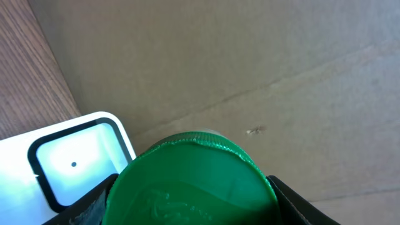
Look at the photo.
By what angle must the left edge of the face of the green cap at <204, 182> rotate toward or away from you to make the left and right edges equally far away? turn it 1° toward me
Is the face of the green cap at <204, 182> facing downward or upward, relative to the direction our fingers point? up
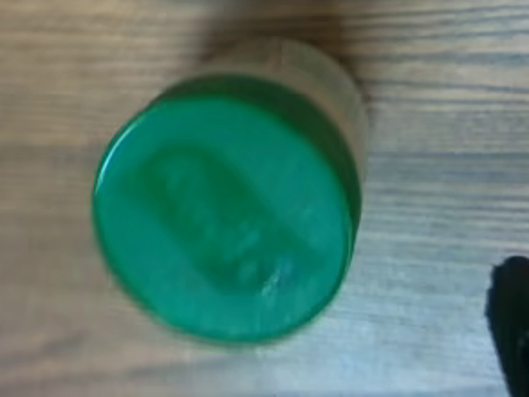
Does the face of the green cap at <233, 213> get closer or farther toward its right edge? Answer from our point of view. closer
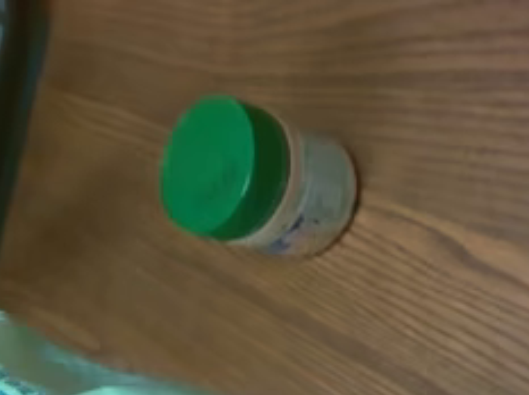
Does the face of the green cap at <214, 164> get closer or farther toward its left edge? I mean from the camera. farther
